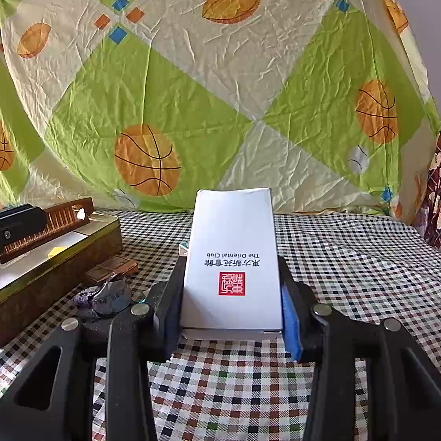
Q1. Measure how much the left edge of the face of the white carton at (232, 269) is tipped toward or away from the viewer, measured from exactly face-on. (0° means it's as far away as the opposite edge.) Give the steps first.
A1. Normal (right, down, forward): x=-0.06, y=-0.59, z=-0.81
Result: 1 deg away

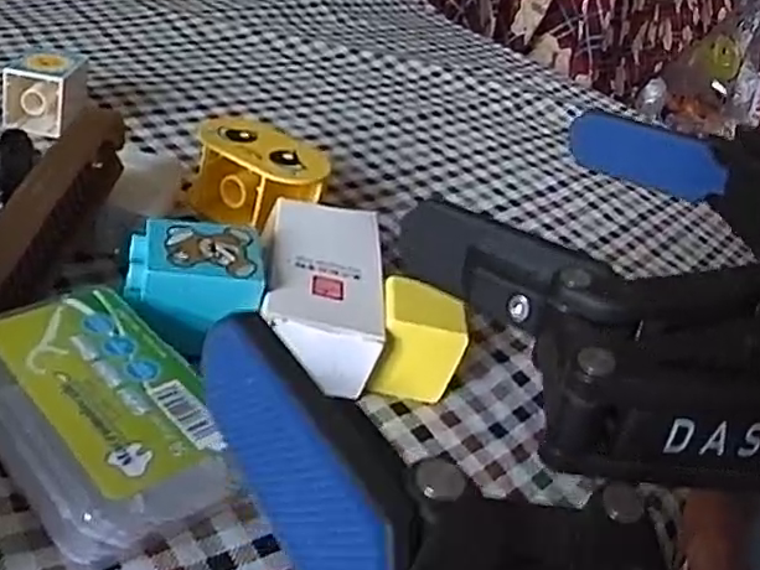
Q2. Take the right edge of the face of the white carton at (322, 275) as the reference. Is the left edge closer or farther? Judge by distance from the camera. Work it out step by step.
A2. Normal (right, down, forward): x=0.30, y=-0.79, z=-0.54
Result: Closer

